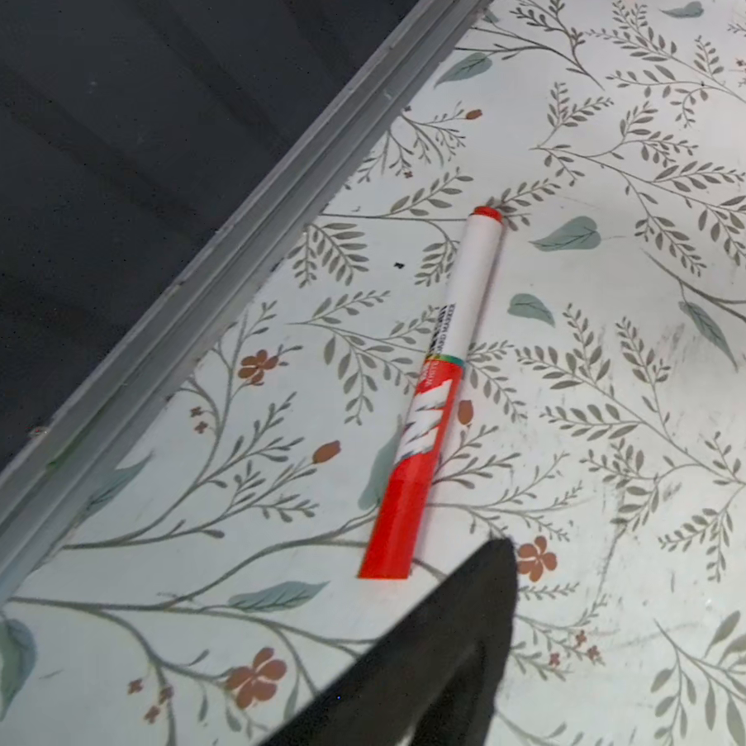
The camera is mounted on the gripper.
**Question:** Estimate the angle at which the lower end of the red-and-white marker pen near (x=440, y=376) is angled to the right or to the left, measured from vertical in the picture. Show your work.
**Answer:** Ends: lower (x=383, y=578); upper (x=488, y=206)
Result: 16° to the left

